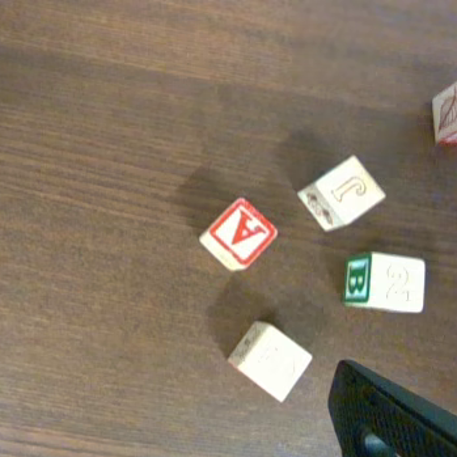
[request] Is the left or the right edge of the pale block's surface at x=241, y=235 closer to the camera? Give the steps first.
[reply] Normal (right, down, forward): [0.21, -0.16, -0.96]
Result: left
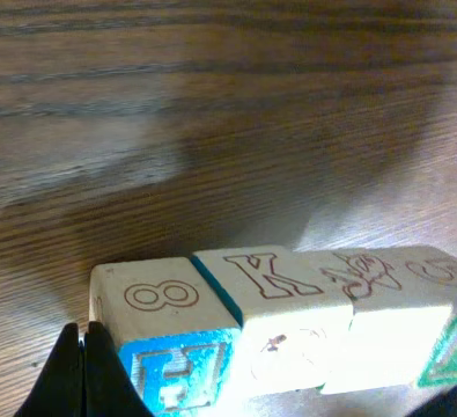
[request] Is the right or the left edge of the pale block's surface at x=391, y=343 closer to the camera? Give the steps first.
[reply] Normal (right, down, forward): [0.48, 0.44, -0.76]
Result: left
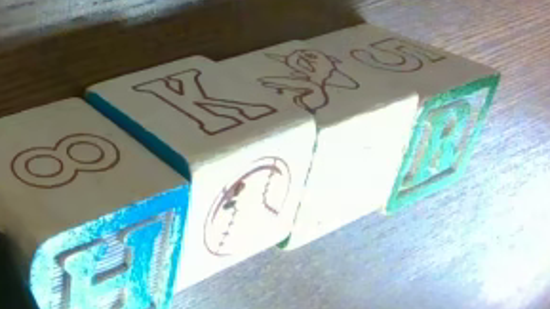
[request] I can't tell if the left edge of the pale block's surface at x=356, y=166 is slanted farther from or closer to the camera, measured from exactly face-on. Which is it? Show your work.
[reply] Normal (right, down, forward): [0.74, 0.46, -0.49]
Result: closer
